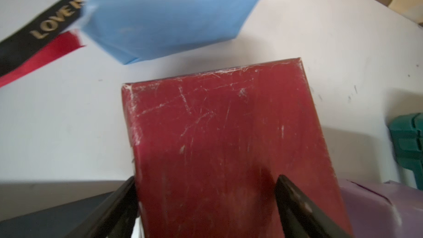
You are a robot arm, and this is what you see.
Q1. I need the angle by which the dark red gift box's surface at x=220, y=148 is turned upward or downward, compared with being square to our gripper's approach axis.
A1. 34 deg up

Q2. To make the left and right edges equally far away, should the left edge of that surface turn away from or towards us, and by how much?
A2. turn it 20 deg away from us

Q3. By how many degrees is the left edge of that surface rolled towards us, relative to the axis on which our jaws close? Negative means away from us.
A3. 15

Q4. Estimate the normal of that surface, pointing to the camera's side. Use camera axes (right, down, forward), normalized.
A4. (0.29, 0.00, -0.96)

